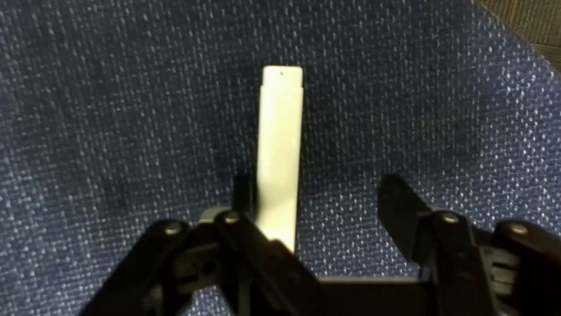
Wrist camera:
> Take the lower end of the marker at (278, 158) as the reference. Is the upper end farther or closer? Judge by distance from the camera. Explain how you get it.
Ends: upper (282, 66); lower (274, 251)
Axis, lower to upper (right, down, forward): (0.04, -0.97, -0.26)
Result: Closer.
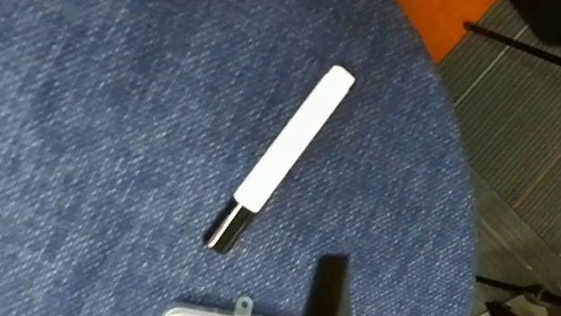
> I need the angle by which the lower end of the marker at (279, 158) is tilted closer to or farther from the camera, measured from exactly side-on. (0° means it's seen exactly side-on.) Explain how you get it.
Ends: lower (211, 249); upper (345, 69)
Axis, upper to lower (right, down, forward): (-0.59, 0.81, 0.03)
Result: 2° farther.
